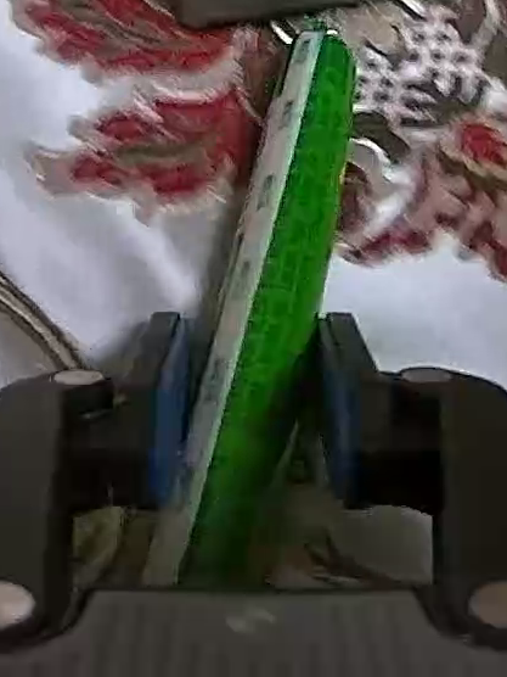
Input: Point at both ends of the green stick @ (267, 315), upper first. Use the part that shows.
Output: (327, 31) and (204, 596)
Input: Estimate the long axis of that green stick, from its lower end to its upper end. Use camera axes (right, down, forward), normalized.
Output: [0.19, -0.84, 0.51]
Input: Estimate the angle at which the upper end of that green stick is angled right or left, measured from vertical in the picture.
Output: 12° right
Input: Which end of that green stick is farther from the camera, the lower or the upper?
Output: the upper end
